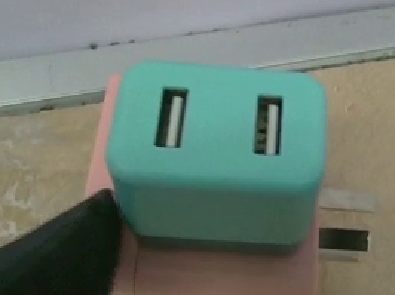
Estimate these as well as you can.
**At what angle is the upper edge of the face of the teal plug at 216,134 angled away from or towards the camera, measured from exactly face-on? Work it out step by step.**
Normal (right, down, forward): (0.05, -0.39, -0.92)
Result: away by 24°

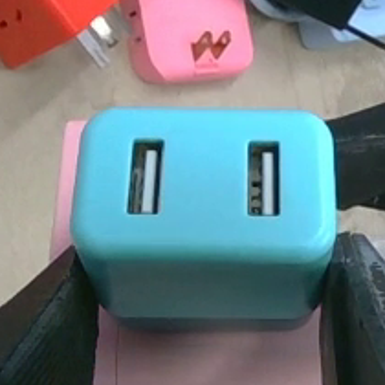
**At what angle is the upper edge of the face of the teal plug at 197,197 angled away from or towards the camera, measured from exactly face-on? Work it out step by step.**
Normal (right, down, forward): (-0.09, -0.32, -0.94)
Result: away by 18°

